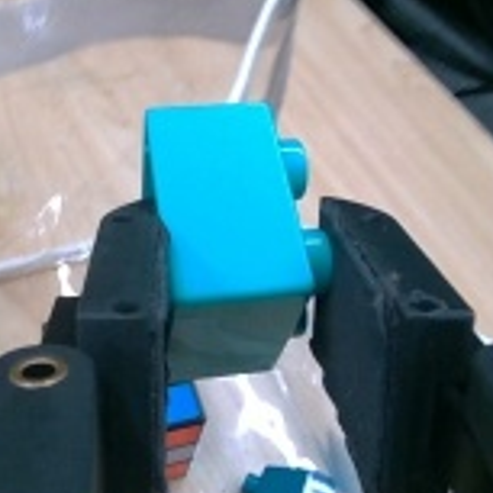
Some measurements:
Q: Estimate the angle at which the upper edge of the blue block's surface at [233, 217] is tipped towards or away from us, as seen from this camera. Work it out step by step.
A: Normal (right, down, forward): x=0.13, y=-0.45, z=-0.89
Result: Away from us by 29 deg
